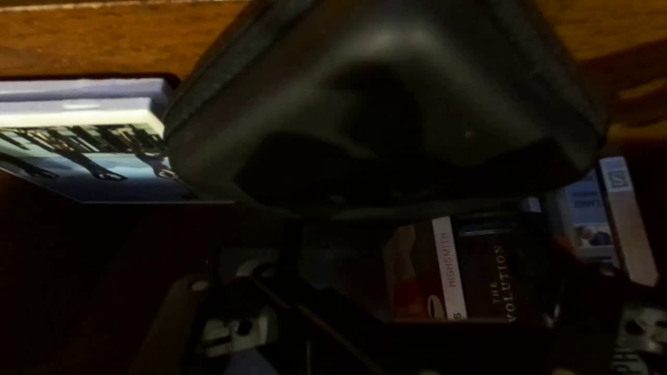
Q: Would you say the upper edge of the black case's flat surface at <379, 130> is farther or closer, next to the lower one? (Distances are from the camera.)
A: closer
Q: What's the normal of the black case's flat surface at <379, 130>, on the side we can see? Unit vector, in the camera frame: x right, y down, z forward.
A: (-0.04, 0.89, -0.45)
